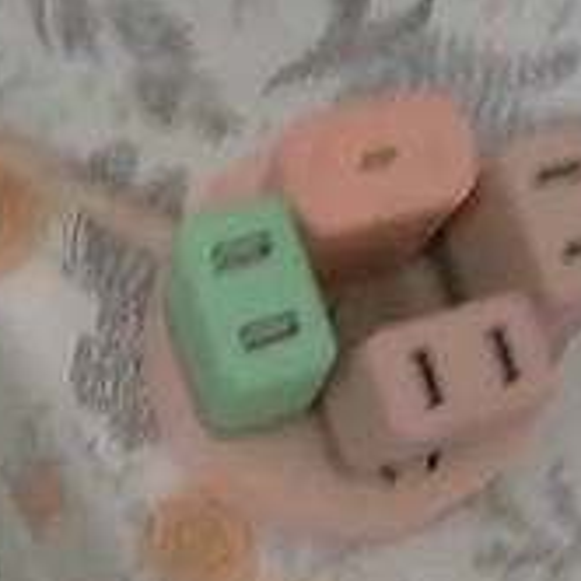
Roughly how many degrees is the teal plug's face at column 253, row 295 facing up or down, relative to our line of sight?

18 deg up.

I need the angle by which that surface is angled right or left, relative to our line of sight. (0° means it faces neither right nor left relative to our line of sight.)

7 deg right.

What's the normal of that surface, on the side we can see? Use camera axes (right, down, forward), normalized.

[0.14, -0.31, -0.94]

